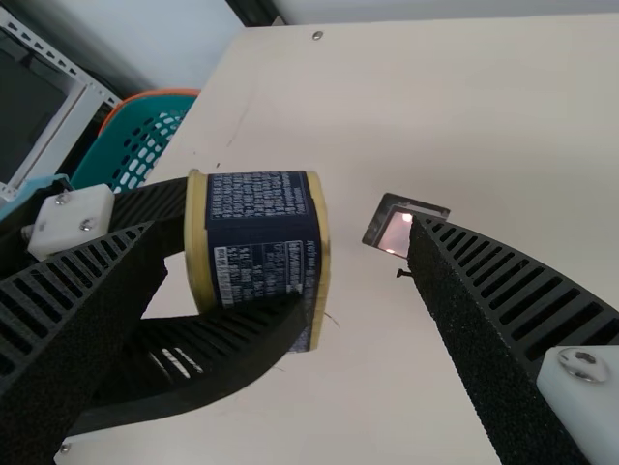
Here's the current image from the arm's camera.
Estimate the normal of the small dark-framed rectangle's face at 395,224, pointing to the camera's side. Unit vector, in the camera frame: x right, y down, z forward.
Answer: [-0.48, -0.39, -0.79]
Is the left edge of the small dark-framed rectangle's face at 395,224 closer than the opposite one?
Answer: nope
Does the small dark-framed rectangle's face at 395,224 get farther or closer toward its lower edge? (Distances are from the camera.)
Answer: closer
